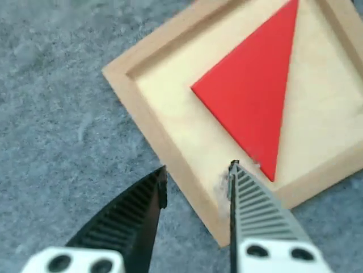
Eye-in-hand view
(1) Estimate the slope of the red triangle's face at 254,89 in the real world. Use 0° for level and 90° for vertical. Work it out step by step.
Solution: Normal (right, down, forward): [-0.02, 0.14, -0.99]
Up: [-0.10, 0.13, -0.99]
Result: 4 deg
